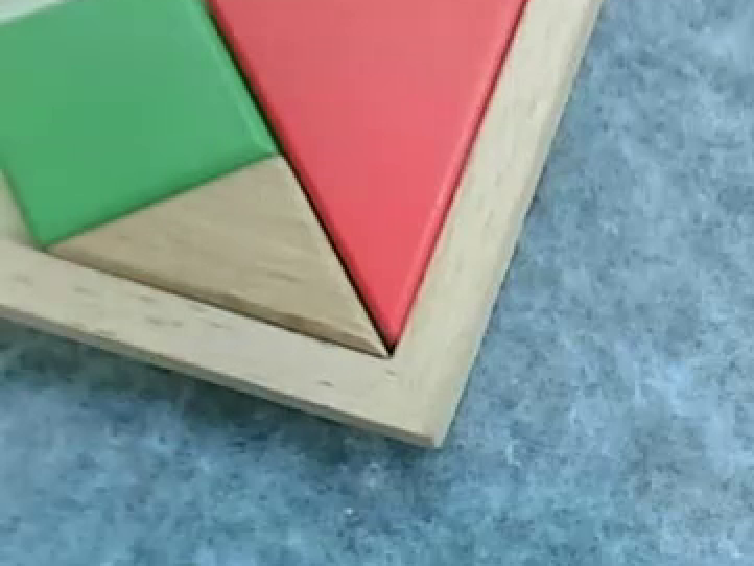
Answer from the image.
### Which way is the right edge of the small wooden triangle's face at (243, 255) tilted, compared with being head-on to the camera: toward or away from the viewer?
Toward the viewer

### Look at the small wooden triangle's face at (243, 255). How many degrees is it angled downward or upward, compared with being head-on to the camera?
Upward by 23 degrees

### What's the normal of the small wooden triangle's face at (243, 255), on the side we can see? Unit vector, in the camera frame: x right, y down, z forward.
(-0.17, -0.36, -0.92)

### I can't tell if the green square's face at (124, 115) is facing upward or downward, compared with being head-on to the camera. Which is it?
Upward

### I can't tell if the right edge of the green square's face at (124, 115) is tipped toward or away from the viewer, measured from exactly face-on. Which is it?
Toward the viewer

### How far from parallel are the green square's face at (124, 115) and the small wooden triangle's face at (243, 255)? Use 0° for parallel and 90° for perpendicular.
1 degree

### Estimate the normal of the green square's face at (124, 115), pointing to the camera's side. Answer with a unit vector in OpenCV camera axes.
(-0.18, -0.35, -0.92)

